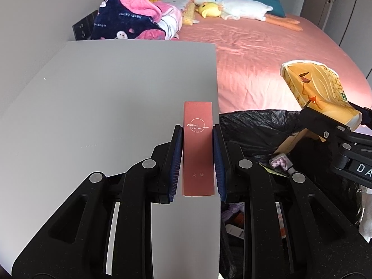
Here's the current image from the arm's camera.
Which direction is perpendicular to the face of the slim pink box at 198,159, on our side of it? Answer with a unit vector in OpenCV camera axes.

(0.00, -0.15, -0.99)

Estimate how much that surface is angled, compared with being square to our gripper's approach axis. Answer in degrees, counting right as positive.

4

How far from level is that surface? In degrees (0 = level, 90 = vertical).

22 degrees

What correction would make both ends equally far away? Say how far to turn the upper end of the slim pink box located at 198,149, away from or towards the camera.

Turn it towards the camera by 6 degrees

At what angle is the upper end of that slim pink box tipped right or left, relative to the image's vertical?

0 degrees

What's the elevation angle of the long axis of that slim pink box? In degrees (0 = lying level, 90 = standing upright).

22 degrees

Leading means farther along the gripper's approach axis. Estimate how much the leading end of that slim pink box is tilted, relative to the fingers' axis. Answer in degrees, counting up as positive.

50

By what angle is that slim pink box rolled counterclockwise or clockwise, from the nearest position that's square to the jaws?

Clockwise by 1 degree

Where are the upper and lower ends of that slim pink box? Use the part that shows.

199,101 and 198,196

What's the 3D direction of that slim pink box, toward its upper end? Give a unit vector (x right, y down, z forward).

(0.03, -0.99, 0.15)

